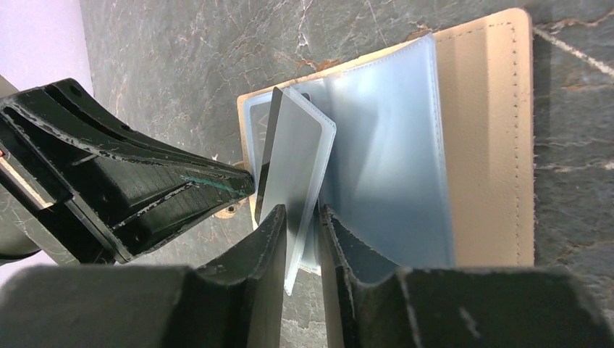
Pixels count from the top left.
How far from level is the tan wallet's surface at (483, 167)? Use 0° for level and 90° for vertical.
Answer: 1°
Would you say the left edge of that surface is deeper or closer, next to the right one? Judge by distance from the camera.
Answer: deeper
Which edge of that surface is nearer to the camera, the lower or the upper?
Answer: the upper edge
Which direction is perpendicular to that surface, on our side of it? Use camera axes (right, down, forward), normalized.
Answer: (-0.74, 0.15, -0.66)
